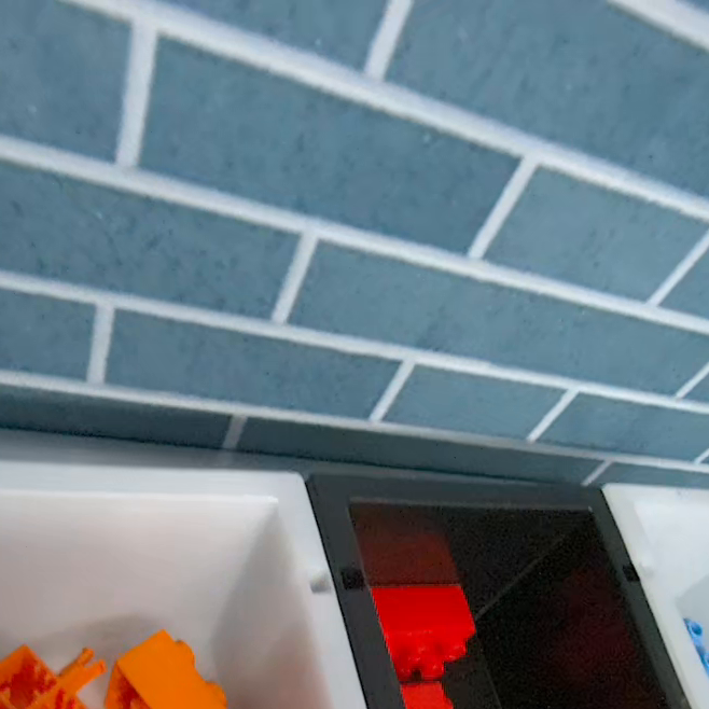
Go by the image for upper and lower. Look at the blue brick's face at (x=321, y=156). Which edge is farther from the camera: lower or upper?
The lower edge.
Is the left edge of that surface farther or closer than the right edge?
Closer.
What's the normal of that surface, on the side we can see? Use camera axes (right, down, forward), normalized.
x=0.21, y=0.71, z=-0.67
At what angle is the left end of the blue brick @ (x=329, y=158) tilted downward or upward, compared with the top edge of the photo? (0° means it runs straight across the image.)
18 degrees upward.
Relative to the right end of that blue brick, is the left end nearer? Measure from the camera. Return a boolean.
True
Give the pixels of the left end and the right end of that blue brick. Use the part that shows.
(x=144, y=100) and (x=501, y=213)
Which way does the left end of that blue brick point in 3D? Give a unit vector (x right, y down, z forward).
x=-0.89, y=-0.15, z=-0.43
